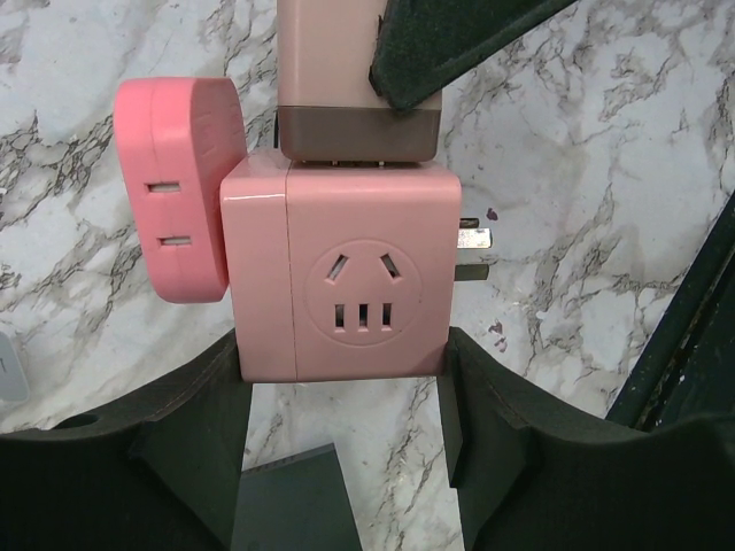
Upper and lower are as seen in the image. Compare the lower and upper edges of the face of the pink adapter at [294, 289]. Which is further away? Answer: the lower edge
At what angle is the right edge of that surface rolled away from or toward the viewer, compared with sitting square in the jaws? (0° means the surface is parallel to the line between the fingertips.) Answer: away from the viewer by 6°
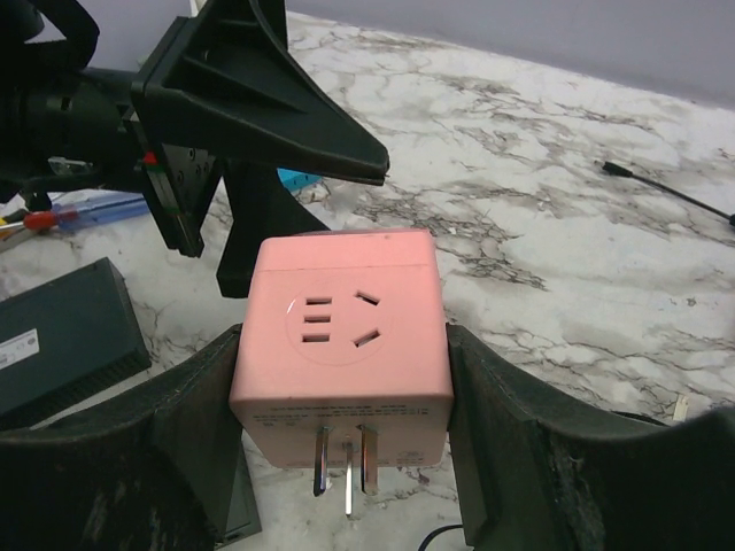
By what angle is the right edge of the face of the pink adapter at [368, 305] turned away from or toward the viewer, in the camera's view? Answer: toward the viewer by 3°
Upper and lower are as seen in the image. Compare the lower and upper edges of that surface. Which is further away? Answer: the upper edge
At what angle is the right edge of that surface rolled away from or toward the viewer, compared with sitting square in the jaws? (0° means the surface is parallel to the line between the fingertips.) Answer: toward the viewer by 1°
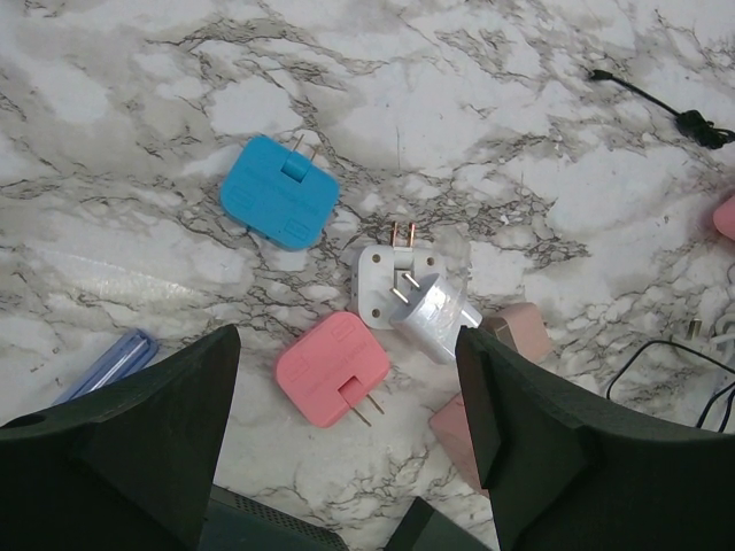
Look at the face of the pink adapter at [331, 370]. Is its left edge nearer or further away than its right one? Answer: nearer
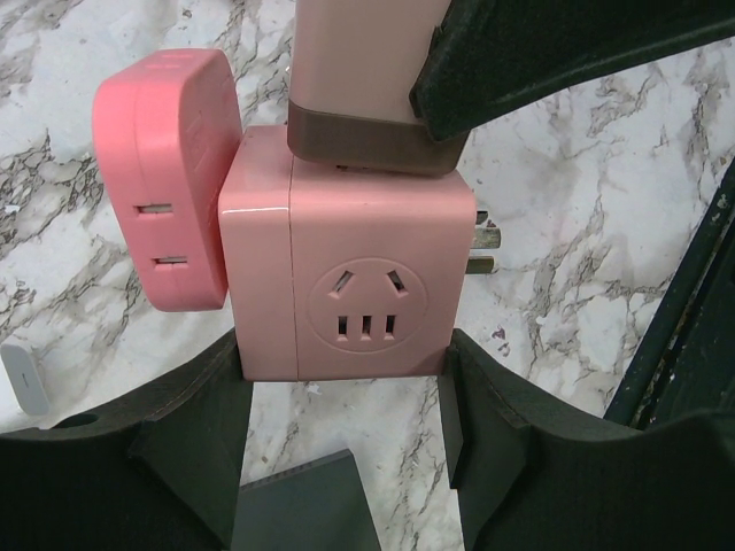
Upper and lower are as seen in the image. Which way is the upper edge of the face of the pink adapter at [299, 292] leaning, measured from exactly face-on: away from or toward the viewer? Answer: toward the viewer
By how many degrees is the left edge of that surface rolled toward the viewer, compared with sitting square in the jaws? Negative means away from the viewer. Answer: 6
